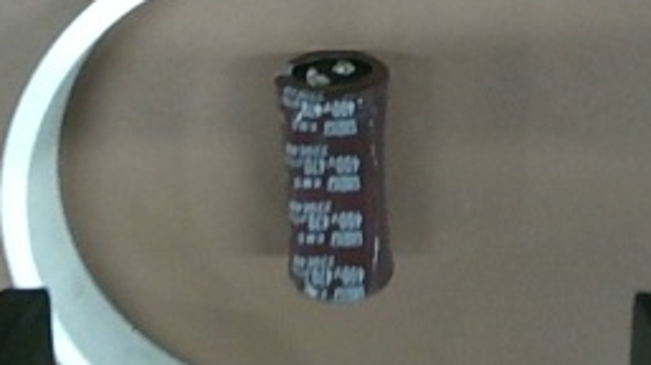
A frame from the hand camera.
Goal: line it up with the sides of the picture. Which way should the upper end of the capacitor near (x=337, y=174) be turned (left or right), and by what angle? Turn it 2° right
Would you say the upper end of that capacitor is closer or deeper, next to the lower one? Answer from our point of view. Closer
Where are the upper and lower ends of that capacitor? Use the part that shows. (x=333, y=50) and (x=341, y=303)
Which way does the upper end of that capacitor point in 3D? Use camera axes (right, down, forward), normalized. (-0.04, -0.89, -0.46)
